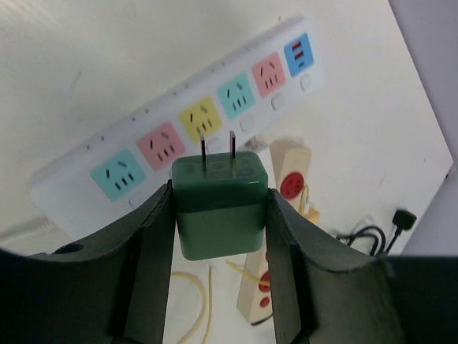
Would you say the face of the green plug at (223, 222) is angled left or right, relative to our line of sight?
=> right
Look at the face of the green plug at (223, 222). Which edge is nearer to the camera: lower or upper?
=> the upper edge
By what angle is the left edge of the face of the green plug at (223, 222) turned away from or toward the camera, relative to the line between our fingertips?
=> 11 degrees toward the camera
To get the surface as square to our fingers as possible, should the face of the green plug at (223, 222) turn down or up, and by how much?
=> turn it 20 degrees down
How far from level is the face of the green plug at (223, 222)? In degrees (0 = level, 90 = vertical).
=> 24 degrees
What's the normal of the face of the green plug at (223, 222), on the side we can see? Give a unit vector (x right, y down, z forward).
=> x=0.16, y=0.54, z=-0.83
